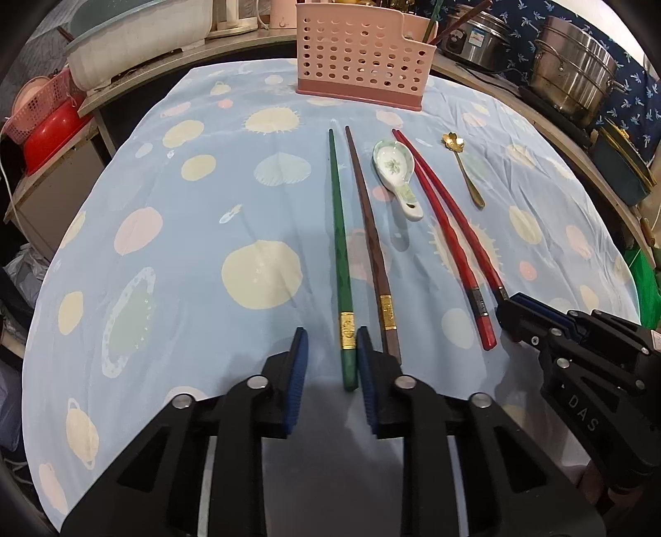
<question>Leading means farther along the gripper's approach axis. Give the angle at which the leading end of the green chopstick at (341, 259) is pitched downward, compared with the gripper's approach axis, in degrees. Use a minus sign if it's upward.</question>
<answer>-42</answer>
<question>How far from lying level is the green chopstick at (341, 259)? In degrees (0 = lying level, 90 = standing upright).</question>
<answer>1°</answer>
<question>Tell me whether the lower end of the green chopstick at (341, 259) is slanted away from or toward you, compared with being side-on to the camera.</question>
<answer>toward</answer>
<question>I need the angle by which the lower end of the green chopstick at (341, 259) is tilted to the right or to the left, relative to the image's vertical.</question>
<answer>right by 5°</answer>
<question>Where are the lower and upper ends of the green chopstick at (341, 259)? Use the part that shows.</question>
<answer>(351, 391) and (330, 128)</answer>
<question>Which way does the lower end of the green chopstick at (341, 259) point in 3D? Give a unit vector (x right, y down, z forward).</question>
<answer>[0.04, 0.84, -0.54]</answer>
